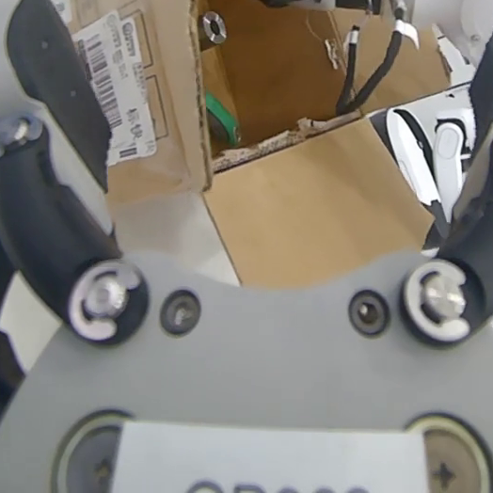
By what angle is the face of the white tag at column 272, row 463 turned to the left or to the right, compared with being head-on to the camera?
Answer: 2 deg left.
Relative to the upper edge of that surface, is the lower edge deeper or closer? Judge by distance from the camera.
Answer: Closer.
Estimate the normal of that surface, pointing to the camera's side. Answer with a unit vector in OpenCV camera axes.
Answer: x=-0.08, y=-0.52, z=-0.85
